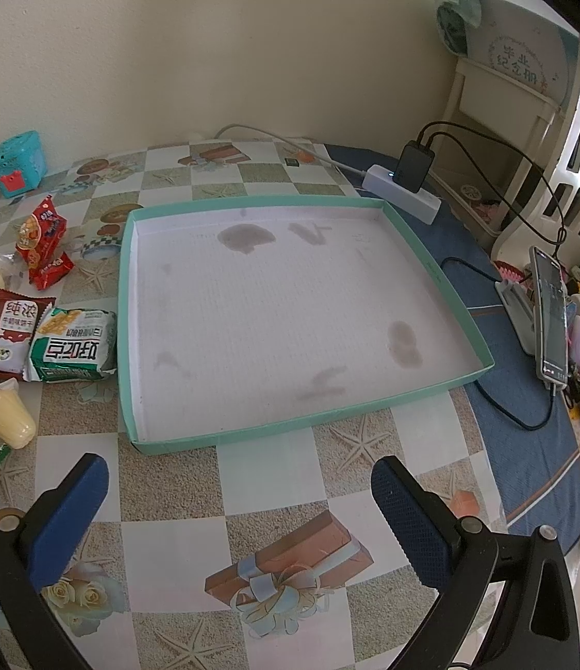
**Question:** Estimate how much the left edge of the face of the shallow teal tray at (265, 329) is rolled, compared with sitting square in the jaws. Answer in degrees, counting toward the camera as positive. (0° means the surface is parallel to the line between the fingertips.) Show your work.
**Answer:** Normal (right, down, forward): x=0.18, y=-0.56, z=-0.81
Line between the fingertips: x=0.99, y=0.01, z=0.17
Result: 2

